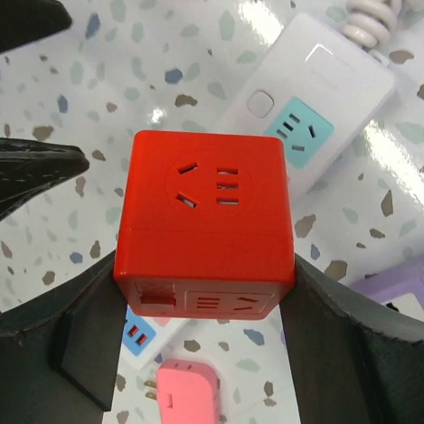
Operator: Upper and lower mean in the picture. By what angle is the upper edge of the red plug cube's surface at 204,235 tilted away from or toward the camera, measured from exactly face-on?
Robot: 23 degrees away
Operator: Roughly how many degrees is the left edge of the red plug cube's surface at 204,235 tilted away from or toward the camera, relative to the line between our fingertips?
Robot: 3 degrees toward
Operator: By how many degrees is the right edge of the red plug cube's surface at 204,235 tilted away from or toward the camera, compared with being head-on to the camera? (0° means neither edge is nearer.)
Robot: 3 degrees away
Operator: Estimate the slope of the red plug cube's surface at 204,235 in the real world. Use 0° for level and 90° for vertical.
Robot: 43 degrees
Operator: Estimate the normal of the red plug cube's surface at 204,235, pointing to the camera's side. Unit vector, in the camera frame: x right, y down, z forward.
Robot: [0.07, -0.44, -0.89]
